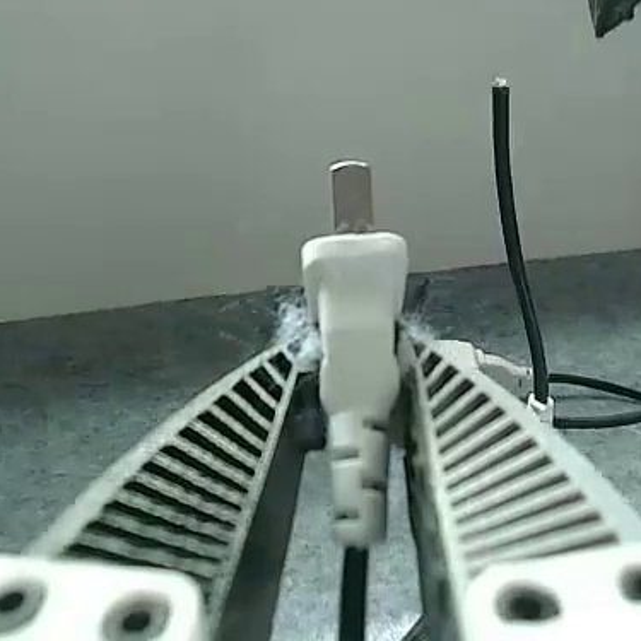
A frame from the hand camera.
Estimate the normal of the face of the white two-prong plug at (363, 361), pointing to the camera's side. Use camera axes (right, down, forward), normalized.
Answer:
[0.00, -0.23, -0.97]
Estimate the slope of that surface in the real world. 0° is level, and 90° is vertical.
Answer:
48 degrees
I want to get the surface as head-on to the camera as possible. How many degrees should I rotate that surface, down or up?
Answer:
turn it 10 degrees down
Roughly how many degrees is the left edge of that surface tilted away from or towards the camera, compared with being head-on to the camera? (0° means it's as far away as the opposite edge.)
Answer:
3 degrees towards
